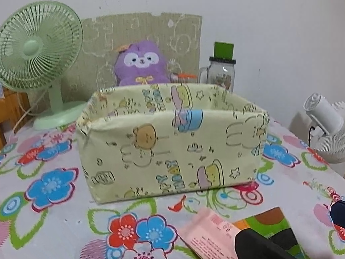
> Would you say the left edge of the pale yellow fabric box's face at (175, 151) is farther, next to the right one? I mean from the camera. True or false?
false
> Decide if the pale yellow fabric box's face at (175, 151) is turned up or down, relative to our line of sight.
down
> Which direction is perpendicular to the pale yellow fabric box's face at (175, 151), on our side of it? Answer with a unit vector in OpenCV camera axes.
[0.24, 0.41, -0.88]
